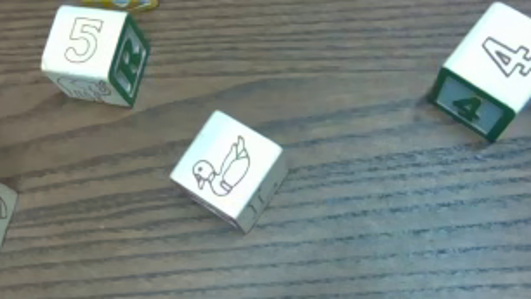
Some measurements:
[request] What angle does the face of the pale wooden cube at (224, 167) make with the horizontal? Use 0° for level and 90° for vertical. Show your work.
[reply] Normal (right, down, forward): x=-0.11, y=-0.32, z=-0.94
Up: x=-0.11, y=-0.33, z=-0.94
Result: 1 degree
